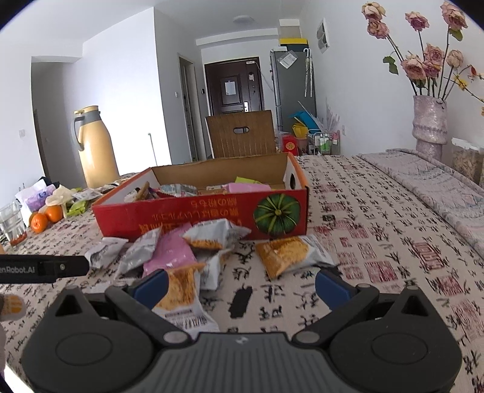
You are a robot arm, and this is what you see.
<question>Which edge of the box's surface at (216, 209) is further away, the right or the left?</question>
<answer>Left</answer>
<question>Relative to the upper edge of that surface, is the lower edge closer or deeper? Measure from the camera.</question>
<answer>Deeper</answer>
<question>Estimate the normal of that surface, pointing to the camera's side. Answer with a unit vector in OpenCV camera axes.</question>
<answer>[-0.09, 0.41, -0.91]</answer>
